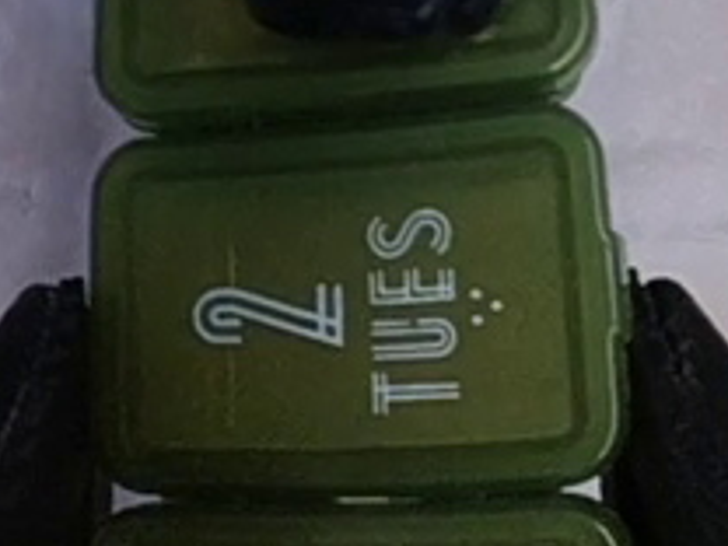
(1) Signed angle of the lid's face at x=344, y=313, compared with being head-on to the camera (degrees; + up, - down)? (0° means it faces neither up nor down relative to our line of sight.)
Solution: 1
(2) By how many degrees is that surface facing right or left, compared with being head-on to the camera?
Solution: 11 degrees left
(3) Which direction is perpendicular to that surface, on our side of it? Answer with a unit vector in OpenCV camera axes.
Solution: x=-0.17, y=-0.05, z=-0.98
